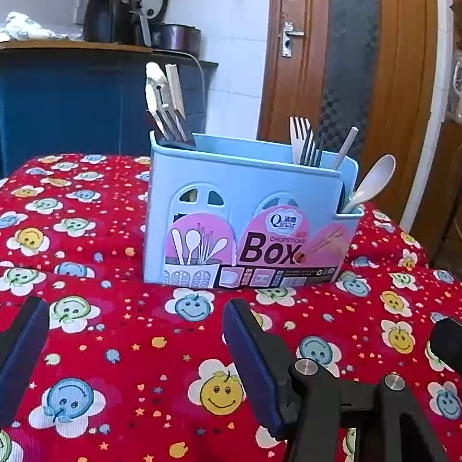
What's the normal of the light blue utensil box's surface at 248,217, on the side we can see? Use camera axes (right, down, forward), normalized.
x=0.23, y=0.48, z=-0.85
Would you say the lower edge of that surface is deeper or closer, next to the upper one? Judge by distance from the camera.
Deeper.
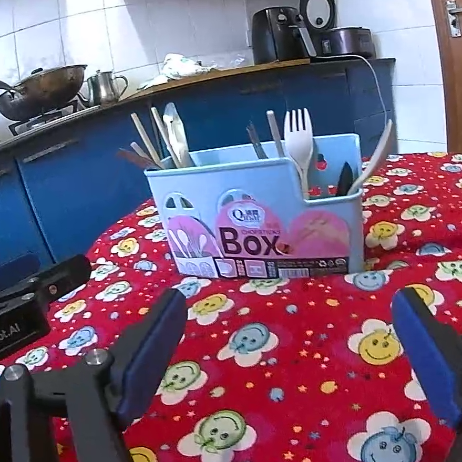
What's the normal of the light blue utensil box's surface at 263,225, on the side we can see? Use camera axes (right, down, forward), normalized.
x=-0.32, y=0.48, z=-0.82
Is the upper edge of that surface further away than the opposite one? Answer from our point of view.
No.
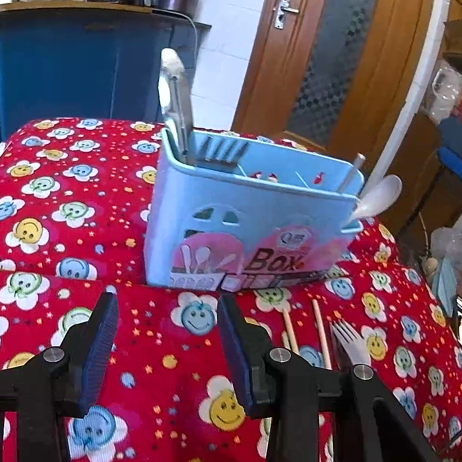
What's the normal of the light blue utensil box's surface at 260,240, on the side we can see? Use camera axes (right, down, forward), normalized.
x=0.26, y=0.68, z=-0.69
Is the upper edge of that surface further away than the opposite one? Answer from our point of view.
No.
